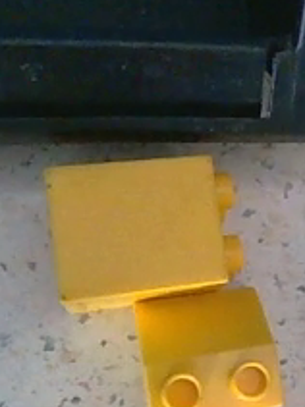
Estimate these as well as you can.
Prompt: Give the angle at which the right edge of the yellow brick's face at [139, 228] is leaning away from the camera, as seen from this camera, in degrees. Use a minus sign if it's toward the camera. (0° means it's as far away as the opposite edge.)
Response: 1

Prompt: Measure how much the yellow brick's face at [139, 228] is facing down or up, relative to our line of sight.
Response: 10 degrees up

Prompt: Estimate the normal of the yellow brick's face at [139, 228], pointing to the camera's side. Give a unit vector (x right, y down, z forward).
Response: (0.03, -0.21, -0.98)

